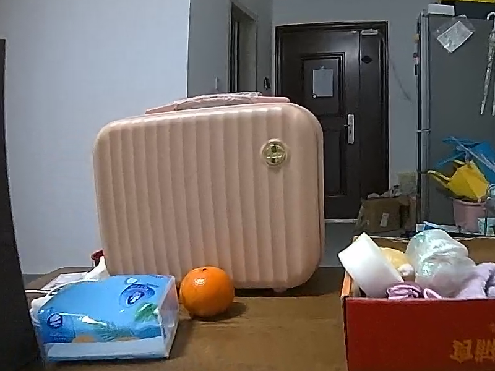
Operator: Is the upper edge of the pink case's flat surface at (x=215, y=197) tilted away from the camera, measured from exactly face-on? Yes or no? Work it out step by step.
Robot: Normal (right, down, forward): x=-0.24, y=0.11, z=-0.97
Result: No
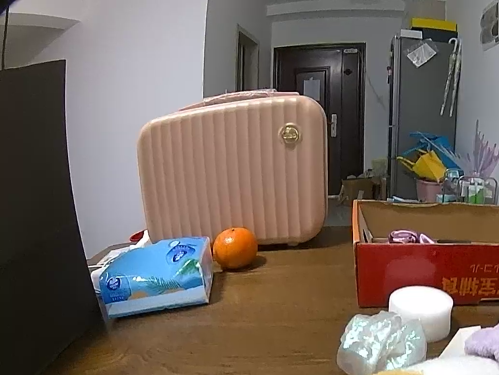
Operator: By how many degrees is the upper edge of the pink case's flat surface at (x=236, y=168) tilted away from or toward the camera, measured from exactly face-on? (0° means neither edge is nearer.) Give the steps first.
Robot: Normal (right, down, forward): x=-0.23, y=0.16, z=-0.96
Result: Toward the camera by 6°
